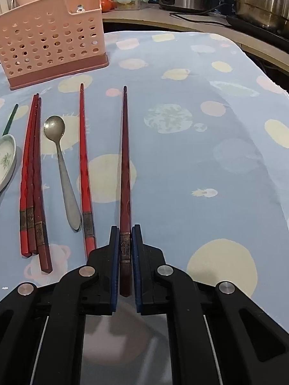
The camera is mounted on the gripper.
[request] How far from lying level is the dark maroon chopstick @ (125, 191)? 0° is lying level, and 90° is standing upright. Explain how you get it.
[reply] Ends: lower (126, 296); upper (124, 86)
Axis, upper to lower (right, down, forward): [0.06, 0.82, -0.57]
Up: [-0.04, -0.50, -0.87]
Result: 5 deg
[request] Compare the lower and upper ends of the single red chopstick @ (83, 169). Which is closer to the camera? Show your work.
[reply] Ends: upper (81, 83); lower (91, 256)
Axis, lower to upper (right, down, forward): [-0.22, -0.84, 0.49]
Result: lower
